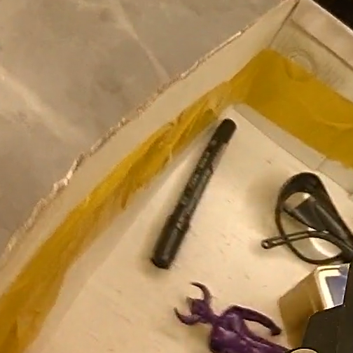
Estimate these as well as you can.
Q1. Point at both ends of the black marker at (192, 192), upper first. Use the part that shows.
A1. (230, 119) and (158, 267)

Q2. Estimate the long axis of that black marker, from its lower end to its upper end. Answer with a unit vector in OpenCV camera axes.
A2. [0.40, -0.71, 0.59]

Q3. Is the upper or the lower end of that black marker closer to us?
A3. Lower.

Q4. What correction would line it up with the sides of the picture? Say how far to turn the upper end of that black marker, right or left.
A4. Turn it left by 26 deg.

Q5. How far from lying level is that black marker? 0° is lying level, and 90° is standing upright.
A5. 1 deg.

